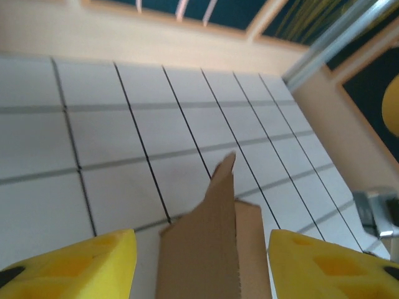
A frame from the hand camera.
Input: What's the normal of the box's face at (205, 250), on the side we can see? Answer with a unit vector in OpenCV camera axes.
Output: x=-0.92, y=-0.18, z=-0.34
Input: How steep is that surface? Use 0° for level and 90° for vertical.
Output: 84°.
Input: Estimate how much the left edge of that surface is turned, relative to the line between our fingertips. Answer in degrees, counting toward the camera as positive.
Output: -67
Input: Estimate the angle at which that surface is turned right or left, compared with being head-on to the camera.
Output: Left by 66°.
